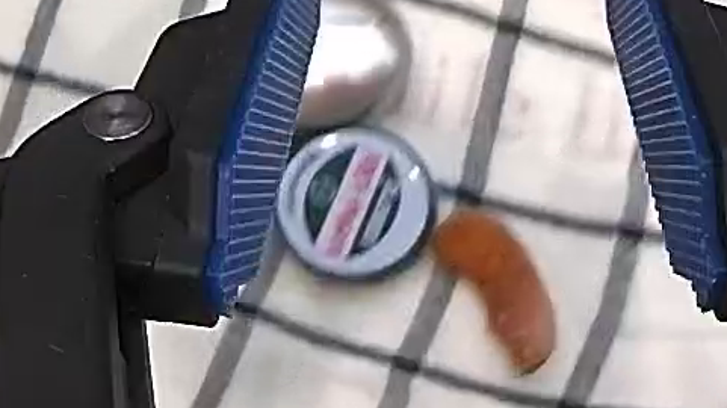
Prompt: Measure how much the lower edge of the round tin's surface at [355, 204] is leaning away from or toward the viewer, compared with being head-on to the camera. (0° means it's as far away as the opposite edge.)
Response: Toward by 6 deg.

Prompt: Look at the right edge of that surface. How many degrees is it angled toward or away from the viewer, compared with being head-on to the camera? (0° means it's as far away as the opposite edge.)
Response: Toward by 6 deg.

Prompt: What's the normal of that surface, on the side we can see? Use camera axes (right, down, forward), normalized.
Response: [-0.09, -0.11, -0.99]

